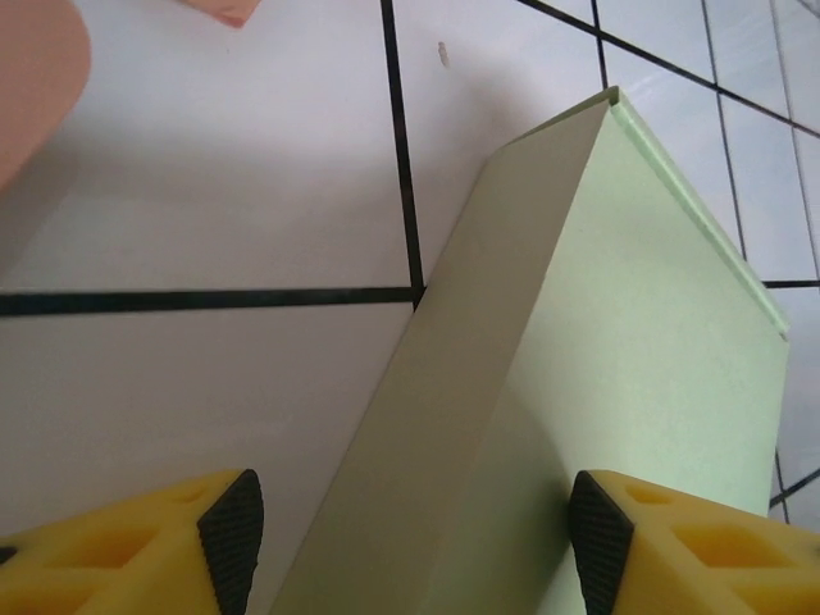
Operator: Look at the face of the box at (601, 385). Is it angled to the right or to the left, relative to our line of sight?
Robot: right
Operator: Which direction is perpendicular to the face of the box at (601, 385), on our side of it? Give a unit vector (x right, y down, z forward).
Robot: (0.56, -0.12, -0.82)
